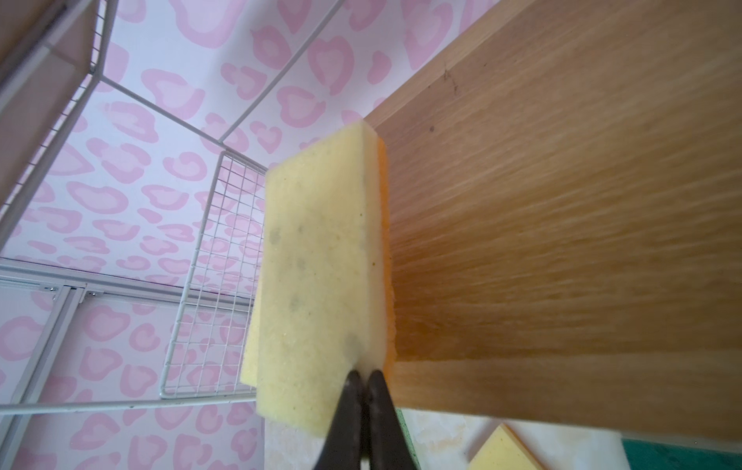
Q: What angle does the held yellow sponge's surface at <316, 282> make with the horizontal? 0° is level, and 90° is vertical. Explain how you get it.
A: Normal (right, down, forward): (-0.57, -0.14, -0.81)
Up: (-0.70, -0.28, -0.66)
Result: 14 deg
